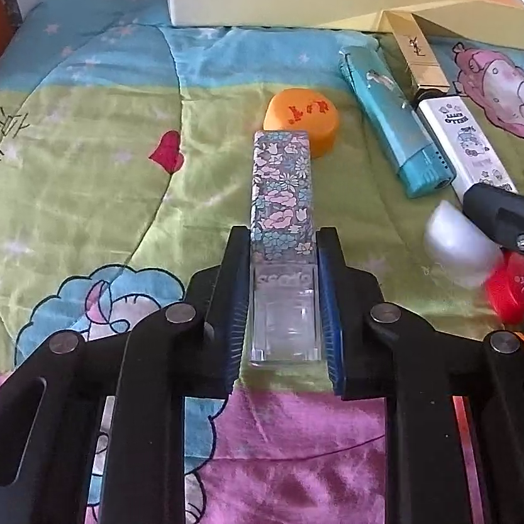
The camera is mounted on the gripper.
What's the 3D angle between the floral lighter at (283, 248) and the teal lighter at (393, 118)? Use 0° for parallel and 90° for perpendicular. 17 degrees
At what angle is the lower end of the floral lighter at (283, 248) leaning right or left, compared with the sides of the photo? 0 degrees
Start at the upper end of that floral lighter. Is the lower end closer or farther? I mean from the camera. closer
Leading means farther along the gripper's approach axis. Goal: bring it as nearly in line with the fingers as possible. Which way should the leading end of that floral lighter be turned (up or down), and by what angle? turn it 38 degrees down
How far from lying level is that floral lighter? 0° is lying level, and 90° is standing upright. 2 degrees
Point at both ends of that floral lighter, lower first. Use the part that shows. (284, 365) and (283, 130)
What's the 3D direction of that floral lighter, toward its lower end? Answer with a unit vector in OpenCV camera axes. (-0.02, 0.95, -0.32)
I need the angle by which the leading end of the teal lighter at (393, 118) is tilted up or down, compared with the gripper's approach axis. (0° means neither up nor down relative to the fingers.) 39 degrees up
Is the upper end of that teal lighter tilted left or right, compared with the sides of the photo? left
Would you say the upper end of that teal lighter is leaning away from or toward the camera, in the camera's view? away
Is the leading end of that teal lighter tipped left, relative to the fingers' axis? yes
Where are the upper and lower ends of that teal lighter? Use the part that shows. (348, 44) and (435, 193)
